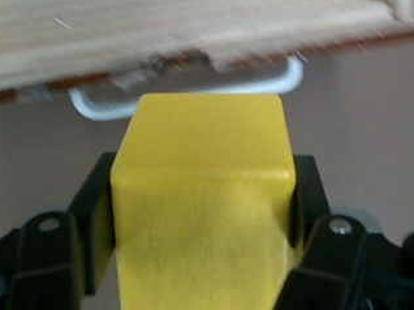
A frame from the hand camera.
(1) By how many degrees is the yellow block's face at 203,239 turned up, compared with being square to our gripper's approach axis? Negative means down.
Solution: -5
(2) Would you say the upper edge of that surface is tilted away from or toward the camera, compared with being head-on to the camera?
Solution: toward the camera
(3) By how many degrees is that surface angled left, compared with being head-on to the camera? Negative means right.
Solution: 3
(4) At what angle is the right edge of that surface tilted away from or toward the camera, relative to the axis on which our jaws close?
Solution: away from the camera by 1 degree
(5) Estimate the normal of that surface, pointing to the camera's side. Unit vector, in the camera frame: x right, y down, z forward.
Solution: [-0.04, 0.48, -0.88]
